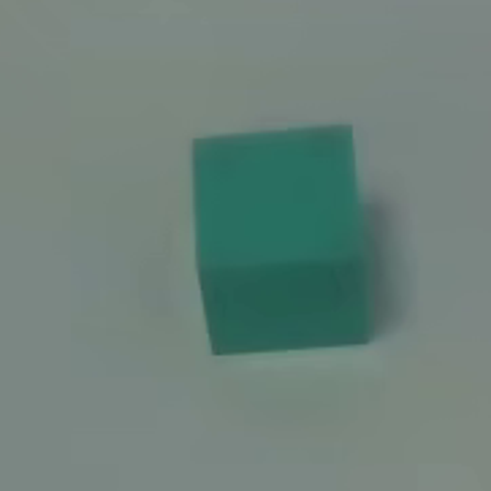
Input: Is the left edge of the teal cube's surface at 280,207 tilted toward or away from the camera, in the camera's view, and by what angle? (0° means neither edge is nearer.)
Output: away from the camera by 5°
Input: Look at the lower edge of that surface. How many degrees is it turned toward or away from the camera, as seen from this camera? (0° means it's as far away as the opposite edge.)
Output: toward the camera by 35°
